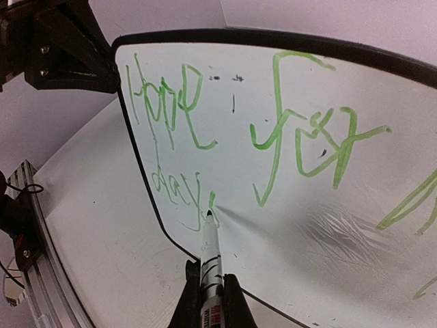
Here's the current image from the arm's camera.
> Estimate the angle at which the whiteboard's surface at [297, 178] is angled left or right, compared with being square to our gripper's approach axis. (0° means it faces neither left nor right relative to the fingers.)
40° left.
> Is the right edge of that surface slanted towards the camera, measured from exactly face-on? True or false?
True.
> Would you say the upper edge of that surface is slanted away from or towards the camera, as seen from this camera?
Towards.
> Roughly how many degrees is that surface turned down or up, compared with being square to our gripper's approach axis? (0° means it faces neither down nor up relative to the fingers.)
13° down.
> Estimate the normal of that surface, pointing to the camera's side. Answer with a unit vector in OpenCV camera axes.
(-0.61, 0.50, -0.61)
